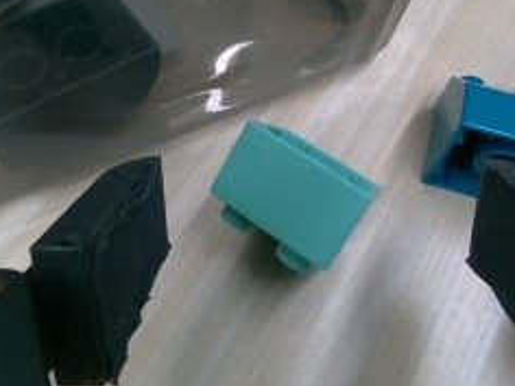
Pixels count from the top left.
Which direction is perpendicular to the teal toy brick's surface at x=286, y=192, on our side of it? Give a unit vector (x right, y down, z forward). [-0.13, 0.04, -0.99]
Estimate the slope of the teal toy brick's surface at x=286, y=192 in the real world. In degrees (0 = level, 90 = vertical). 28 degrees
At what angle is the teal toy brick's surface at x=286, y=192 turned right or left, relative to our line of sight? 4 degrees left
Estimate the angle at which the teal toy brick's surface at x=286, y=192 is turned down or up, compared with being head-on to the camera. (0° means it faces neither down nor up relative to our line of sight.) 3 degrees down
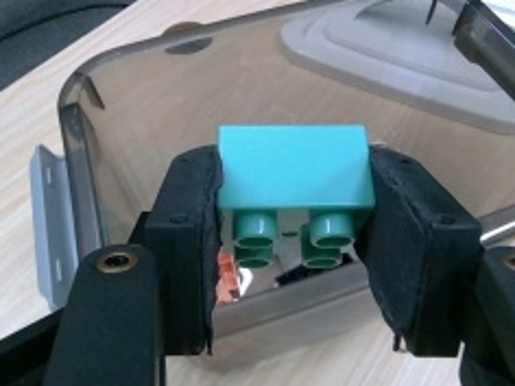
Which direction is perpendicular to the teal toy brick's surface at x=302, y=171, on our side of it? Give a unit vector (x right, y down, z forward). [0.06, -0.45, -0.89]
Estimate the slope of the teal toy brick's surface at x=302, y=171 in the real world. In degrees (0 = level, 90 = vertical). 8 degrees
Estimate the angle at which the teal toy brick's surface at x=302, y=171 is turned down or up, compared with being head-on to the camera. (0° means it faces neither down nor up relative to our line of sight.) 30 degrees up
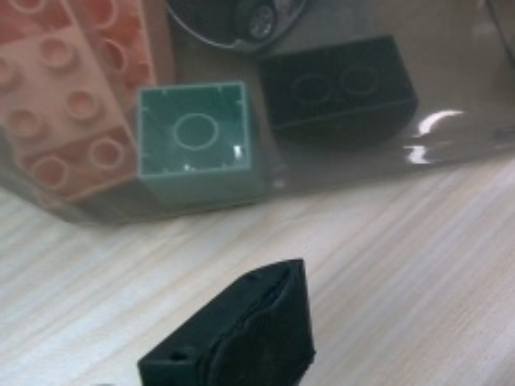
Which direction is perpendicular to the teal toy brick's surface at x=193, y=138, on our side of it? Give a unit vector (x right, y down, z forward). [-0.22, -0.41, -0.89]
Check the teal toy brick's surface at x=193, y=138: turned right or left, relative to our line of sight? Left
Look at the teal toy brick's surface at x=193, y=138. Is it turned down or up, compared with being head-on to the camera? Up
